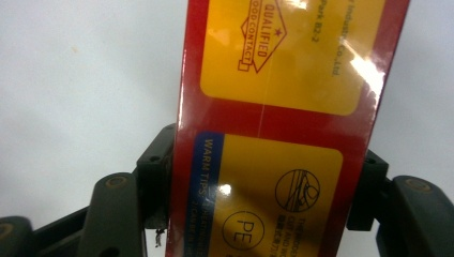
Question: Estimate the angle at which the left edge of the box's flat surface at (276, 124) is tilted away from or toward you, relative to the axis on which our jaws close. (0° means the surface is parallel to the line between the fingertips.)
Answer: 3 deg away

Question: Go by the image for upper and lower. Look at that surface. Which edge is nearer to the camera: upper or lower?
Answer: Upper

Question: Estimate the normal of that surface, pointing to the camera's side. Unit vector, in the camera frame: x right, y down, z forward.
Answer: [-0.05, 0.22, -0.97]

